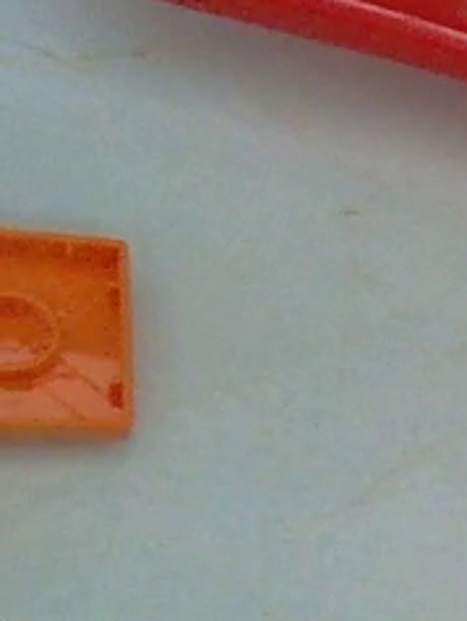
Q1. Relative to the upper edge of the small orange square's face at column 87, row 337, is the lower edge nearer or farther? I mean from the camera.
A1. Nearer

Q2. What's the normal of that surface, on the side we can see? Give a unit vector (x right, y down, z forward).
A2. x=0.01, y=-0.21, z=-0.98

